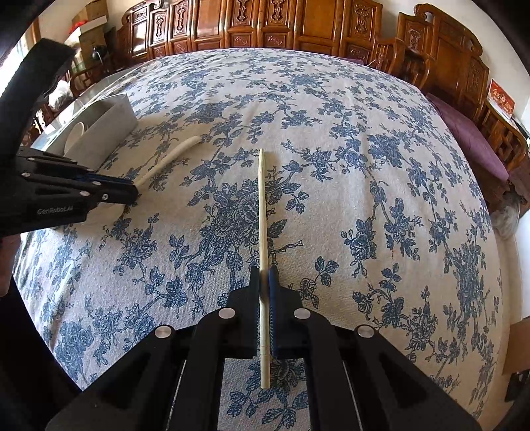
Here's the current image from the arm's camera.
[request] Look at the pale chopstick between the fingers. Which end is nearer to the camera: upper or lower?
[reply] Lower.
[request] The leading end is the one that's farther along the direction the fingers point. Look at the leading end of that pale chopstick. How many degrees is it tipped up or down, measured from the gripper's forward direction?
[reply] Up by 42°.
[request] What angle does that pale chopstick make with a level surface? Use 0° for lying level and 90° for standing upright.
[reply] 4°.
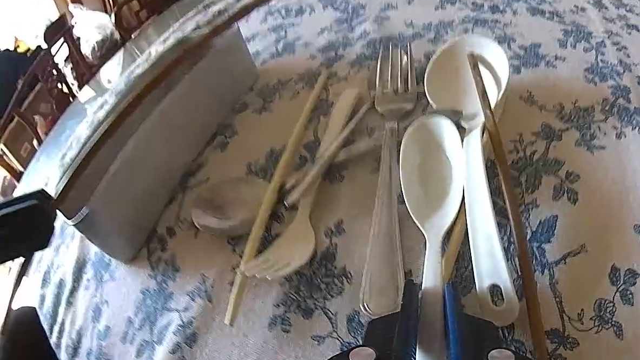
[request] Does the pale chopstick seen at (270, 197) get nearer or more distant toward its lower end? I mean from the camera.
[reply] Nearer.
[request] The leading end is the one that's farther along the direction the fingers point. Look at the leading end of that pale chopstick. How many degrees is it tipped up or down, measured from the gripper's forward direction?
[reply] Up by 42°.
